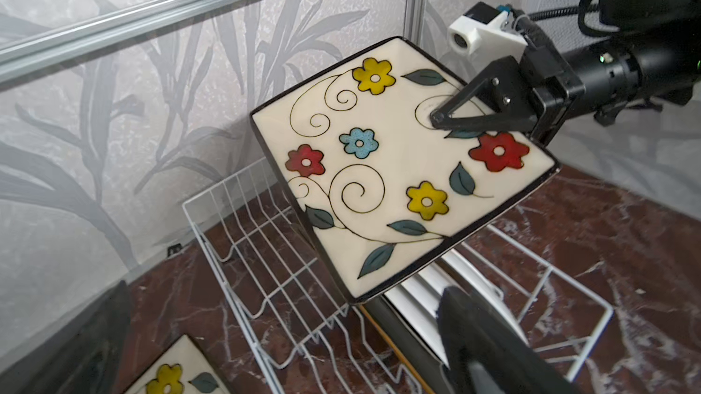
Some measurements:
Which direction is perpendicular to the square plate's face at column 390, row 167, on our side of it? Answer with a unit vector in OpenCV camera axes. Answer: (-0.05, -0.43, -0.90)
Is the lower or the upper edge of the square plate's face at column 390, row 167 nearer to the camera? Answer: The lower edge.
